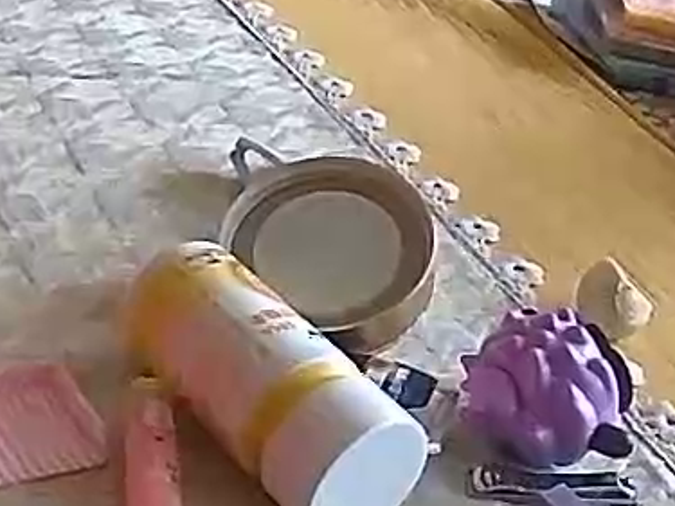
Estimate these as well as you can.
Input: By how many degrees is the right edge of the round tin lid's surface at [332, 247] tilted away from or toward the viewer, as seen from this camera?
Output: Toward the viewer by 6°
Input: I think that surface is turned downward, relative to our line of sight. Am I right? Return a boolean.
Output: False
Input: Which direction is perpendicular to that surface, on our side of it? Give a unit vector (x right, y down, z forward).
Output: (-0.08, -0.57, -0.82)
